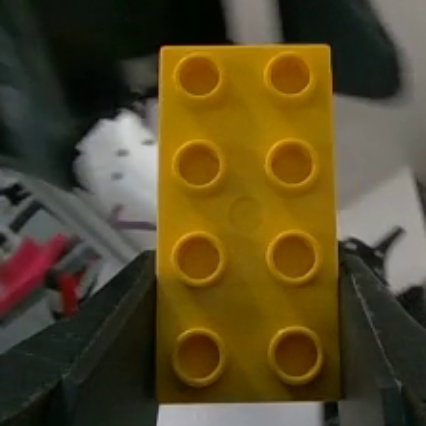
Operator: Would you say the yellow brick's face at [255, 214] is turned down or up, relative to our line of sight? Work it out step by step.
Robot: Normal (right, down, forward): x=-0.05, y=-0.22, z=-0.98
Result: up
